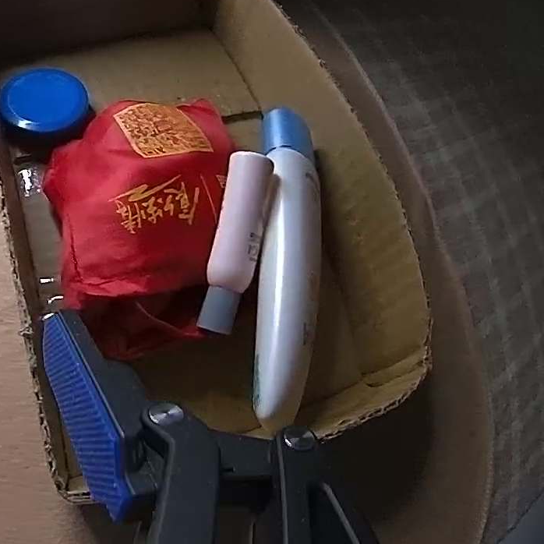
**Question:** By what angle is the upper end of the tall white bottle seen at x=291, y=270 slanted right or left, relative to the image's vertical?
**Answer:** 5 degrees right

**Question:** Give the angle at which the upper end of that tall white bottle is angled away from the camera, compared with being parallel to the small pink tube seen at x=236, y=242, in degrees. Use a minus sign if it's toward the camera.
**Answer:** 23

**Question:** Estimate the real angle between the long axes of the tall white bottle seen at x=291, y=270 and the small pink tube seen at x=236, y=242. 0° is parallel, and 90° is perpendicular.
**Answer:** 25 degrees

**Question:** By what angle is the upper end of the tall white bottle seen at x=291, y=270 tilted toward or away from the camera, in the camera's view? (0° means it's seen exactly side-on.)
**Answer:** 32 degrees away

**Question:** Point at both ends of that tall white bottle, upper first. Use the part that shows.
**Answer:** x=290, y=107 and x=264, y=430

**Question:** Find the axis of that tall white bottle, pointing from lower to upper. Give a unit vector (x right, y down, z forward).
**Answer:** [0.08, -0.88, 0.48]

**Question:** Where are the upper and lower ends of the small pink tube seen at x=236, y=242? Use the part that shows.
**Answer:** x=252, y=151 and x=213, y=332

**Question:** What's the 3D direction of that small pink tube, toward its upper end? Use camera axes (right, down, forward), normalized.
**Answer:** [0.22, -0.97, 0.09]

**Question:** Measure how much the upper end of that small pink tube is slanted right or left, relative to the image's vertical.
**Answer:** 12 degrees right

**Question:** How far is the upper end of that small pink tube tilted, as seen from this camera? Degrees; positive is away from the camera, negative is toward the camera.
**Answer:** 7

